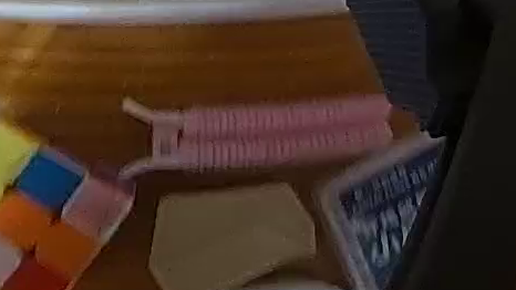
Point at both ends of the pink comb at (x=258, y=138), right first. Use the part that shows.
(x=393, y=122) and (x=121, y=141)

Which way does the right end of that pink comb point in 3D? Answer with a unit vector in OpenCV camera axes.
(0.98, -0.04, 0.17)

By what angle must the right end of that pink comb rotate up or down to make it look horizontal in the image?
turn it down by 4 degrees

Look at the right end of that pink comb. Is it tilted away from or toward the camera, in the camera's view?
away

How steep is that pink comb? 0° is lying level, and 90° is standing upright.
1 degree

